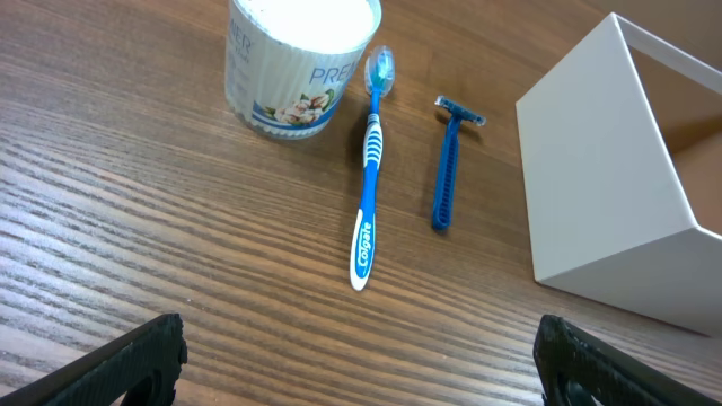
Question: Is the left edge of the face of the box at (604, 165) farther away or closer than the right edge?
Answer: farther away

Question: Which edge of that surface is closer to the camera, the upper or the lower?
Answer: lower

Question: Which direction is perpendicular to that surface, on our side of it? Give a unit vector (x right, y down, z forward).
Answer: x=-0.93, y=-0.30, z=-0.23

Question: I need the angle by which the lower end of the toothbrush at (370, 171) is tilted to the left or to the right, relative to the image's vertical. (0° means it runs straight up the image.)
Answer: 5 degrees left

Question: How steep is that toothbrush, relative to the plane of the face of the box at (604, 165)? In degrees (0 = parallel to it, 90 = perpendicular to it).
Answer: 4 degrees

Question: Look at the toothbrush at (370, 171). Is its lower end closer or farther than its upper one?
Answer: closer

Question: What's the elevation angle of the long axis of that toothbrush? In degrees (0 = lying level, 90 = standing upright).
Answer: 1 degree

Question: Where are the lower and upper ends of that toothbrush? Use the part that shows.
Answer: (360, 290) and (380, 46)

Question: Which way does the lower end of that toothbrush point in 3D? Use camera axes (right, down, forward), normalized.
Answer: x=-0.08, y=0.87, z=-0.49

